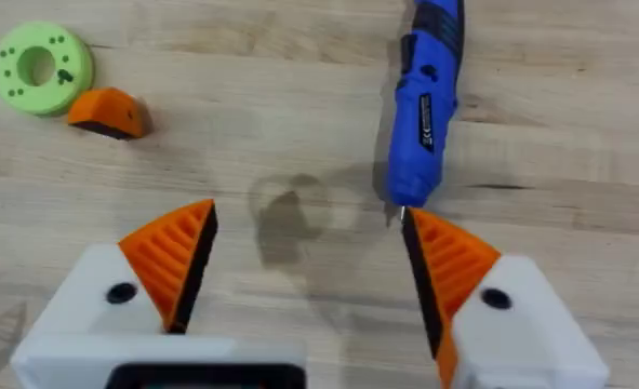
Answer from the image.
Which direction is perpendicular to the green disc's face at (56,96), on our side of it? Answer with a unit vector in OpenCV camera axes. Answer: [0.02, 0.00, -1.00]
